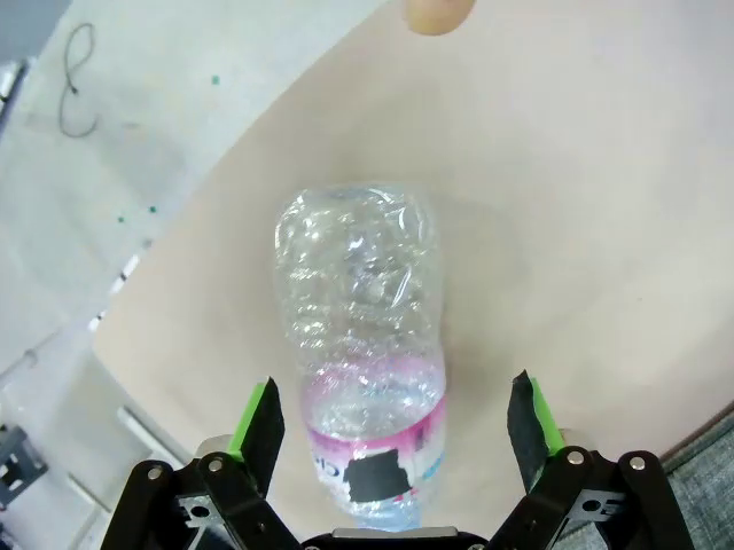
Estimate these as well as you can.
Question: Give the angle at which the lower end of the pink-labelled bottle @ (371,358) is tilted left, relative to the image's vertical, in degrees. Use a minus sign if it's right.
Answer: -4

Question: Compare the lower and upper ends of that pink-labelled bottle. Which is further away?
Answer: the lower end

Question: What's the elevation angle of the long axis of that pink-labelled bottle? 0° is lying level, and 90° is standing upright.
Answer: 8°

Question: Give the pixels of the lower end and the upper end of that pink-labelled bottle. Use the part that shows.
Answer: (384,531) and (359,184)

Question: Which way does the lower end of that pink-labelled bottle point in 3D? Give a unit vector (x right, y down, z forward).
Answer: [0.07, 0.98, 0.19]

